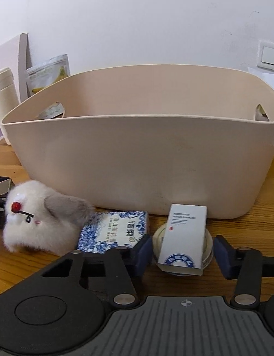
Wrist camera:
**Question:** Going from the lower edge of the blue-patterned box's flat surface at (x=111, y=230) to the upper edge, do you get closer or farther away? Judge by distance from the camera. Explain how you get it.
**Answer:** Normal (right, down, forward): x=-0.15, y=-0.73, z=-0.66
Result: Farther away

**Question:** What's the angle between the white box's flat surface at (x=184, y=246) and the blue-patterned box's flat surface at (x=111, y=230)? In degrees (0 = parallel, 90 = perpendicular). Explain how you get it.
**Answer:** Normal (right, down, forward): x=-0.18, y=-0.72, z=-0.67
Other normal: x=-0.15, y=-0.73, z=-0.66
Result: 2°

